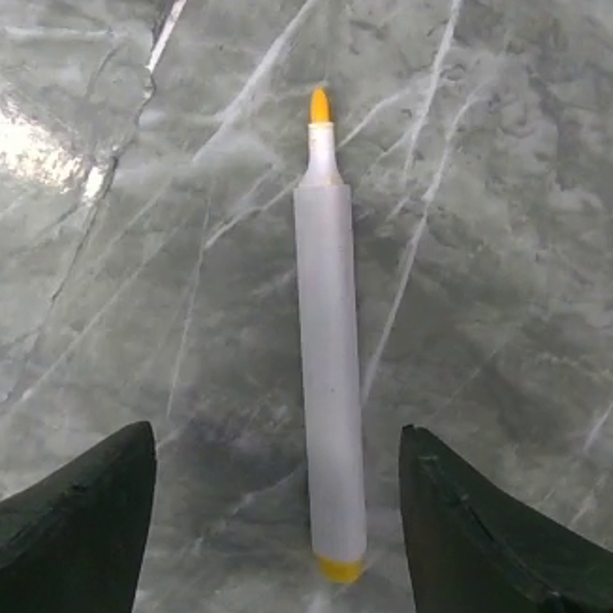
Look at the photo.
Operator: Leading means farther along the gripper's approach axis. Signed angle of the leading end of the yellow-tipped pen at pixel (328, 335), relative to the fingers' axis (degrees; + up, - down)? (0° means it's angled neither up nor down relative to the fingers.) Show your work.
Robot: Ends: upper (315, 85); lower (340, 582)
Axis, lower to upper (right, down, forward): (-0.05, -0.99, -0.13)
Fingers: (0.00, -0.73, 0.69)
Result: 51
